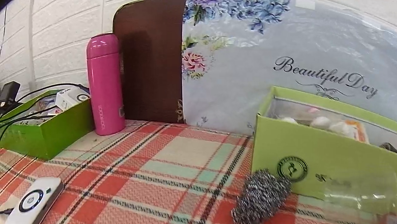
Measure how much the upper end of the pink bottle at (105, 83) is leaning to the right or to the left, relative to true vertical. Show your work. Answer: Ends: upper (102, 34); lower (113, 133)
Axis, lower to upper (right, down, forward): [-0.03, -0.96, -0.29]
Up: [0.00, -0.94, -0.35]
Result: 0 degrees
